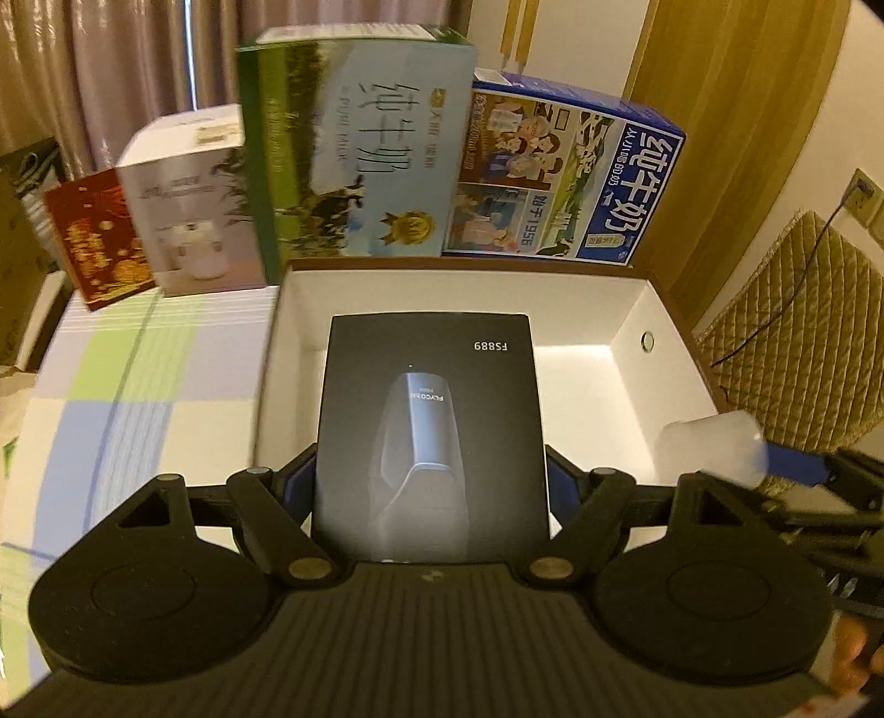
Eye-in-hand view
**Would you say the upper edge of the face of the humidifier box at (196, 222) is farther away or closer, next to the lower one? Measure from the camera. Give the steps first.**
Normal (right, down, forward): (0.21, 0.80, -0.56)
Result: closer

